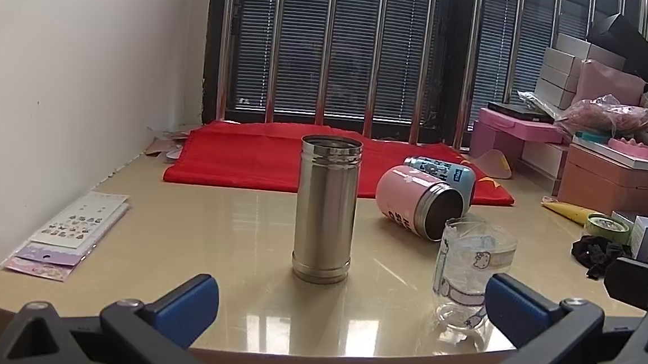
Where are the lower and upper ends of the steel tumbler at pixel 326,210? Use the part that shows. 319,284 and 333,135
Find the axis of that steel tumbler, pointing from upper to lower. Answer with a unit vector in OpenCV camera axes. [-0.09, 0.96, 0.28]
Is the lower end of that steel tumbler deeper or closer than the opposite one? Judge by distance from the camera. deeper
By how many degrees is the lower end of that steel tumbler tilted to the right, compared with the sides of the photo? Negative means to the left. -5
